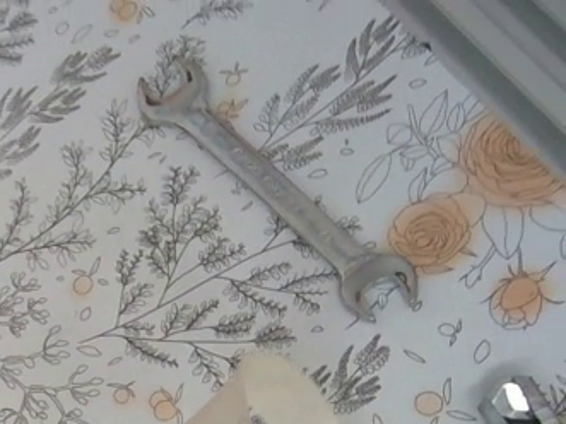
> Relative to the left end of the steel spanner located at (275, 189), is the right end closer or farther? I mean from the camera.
Closer
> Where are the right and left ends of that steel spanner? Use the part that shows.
(405, 312) and (147, 69)
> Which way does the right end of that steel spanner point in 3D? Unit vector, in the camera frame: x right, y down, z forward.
(0.69, 0.67, -0.27)
